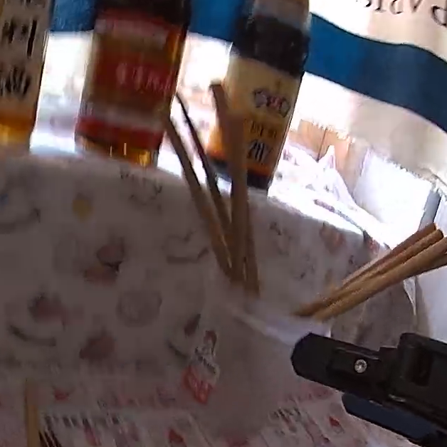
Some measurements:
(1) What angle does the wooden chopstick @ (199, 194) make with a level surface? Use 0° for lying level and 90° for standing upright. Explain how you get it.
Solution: Ends: lower (230, 276); upper (163, 116)
Axis, upper to lower (right, down, forward): (0.28, 0.81, 0.52)
Up: (0.33, -0.92, -0.21)
Result: 49 degrees.
